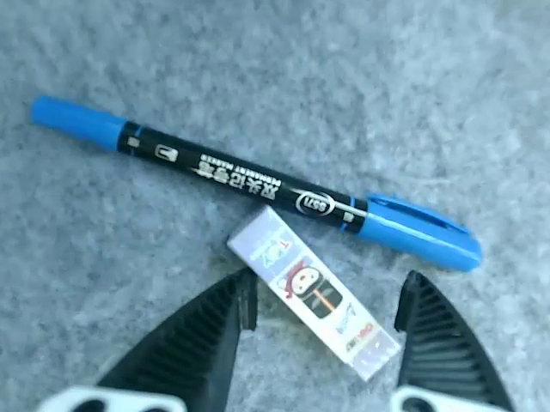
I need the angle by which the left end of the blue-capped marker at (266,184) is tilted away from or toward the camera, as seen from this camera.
2° toward the camera.
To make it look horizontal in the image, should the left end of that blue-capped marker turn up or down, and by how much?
Turn it 18° down.
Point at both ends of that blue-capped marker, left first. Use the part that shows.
(31,106) and (483,256)
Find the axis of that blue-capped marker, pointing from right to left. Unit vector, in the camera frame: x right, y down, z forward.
(-0.95, -0.31, -0.07)
